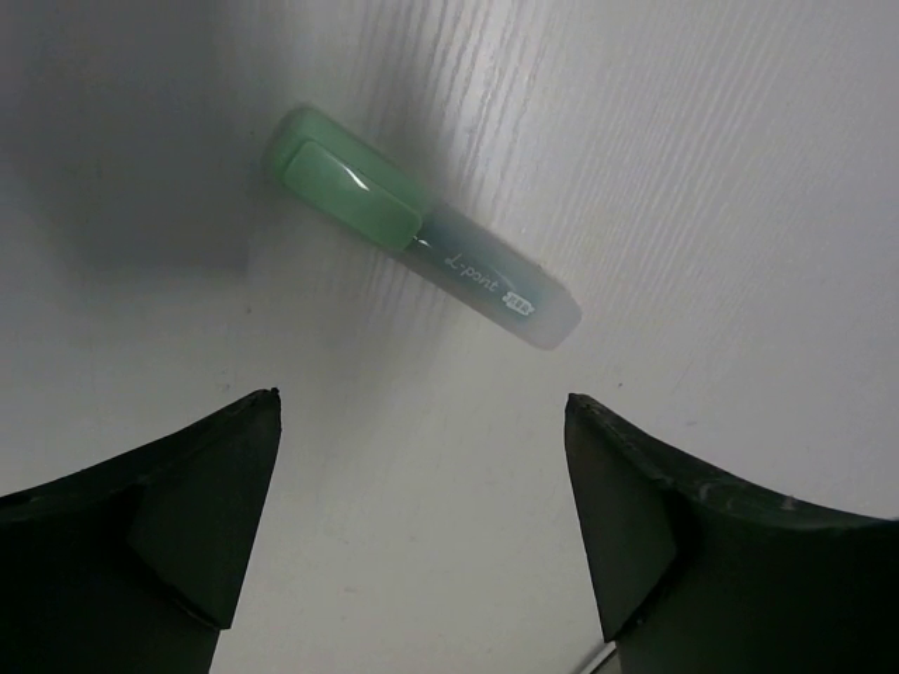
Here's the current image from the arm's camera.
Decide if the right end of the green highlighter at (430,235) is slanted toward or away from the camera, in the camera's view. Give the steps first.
Ends: right (570,333); left (279,130)
Axis, left to right (right, down, forward): (0.74, 0.43, 0.52)
Result: Away.
